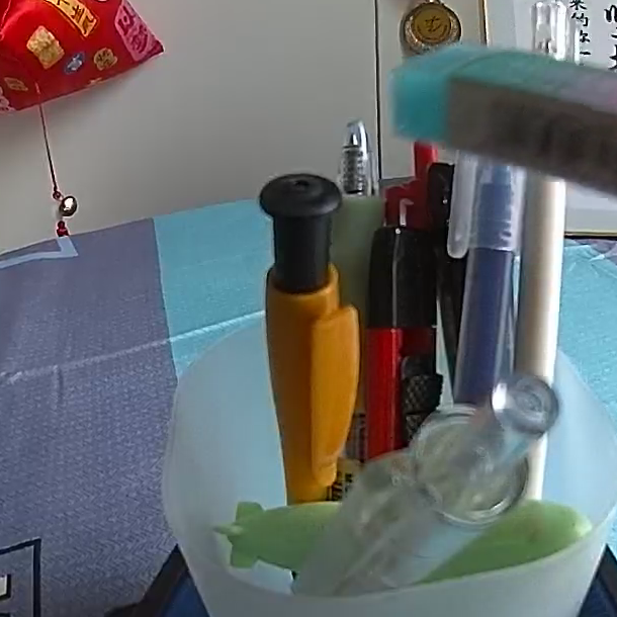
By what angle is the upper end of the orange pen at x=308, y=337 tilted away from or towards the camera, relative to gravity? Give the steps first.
Ends: upper x=302, y=173; lower x=320, y=502
Axis, lower to upper (right, down, forward): (-0.04, -0.83, -0.56)
Up: (-0.08, -0.87, -0.48)
Result: towards by 5°
